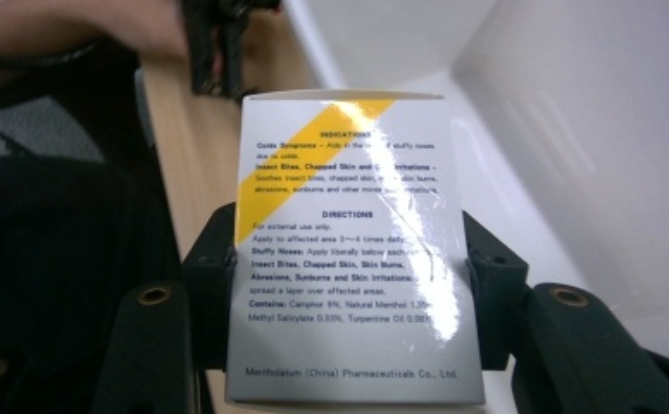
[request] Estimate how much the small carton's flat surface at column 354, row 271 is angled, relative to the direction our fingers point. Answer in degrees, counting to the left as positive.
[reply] 1
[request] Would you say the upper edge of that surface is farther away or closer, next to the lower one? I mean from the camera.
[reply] farther away
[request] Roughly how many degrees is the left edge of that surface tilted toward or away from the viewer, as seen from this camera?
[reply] 7 deg toward
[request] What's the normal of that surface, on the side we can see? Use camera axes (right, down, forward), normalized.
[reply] (0.07, -0.31, -0.95)
